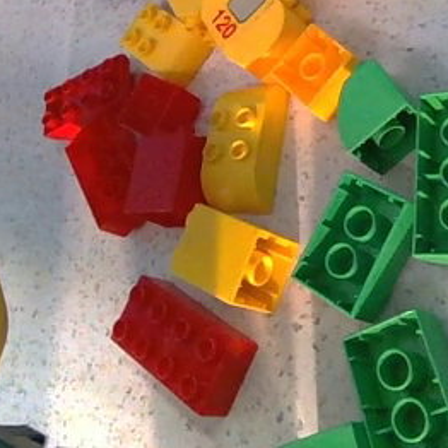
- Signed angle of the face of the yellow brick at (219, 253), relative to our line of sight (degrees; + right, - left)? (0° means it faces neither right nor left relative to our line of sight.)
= -37
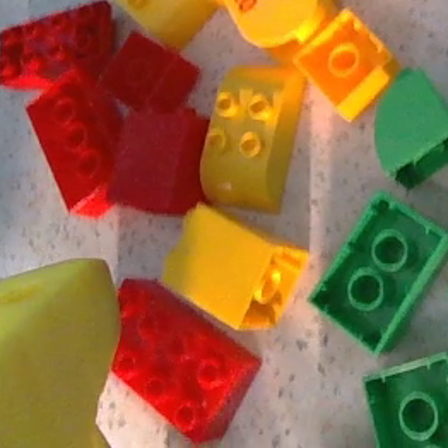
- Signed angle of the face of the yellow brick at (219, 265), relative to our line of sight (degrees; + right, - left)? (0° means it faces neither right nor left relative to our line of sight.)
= -29
